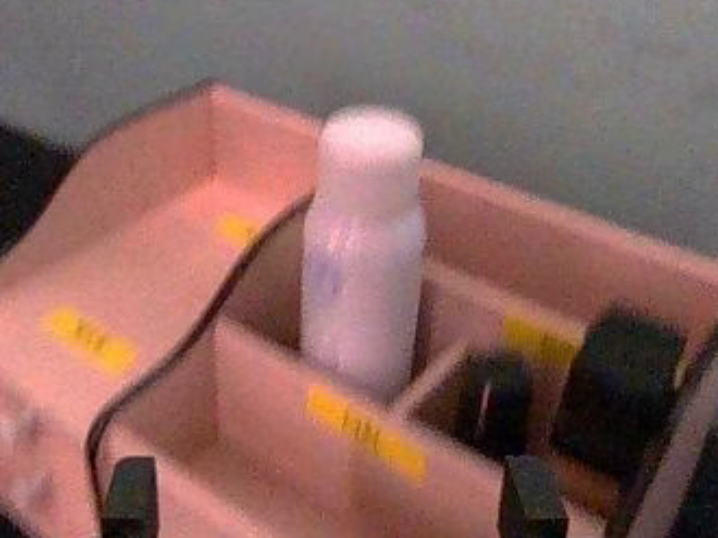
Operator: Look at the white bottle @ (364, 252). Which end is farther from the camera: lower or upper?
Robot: lower
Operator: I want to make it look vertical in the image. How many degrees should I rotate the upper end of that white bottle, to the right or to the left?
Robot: turn it 3 degrees left
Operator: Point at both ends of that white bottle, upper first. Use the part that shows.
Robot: (373, 107) and (356, 399)
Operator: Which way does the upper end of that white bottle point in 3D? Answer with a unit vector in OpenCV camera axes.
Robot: [0.05, -0.86, -0.51]
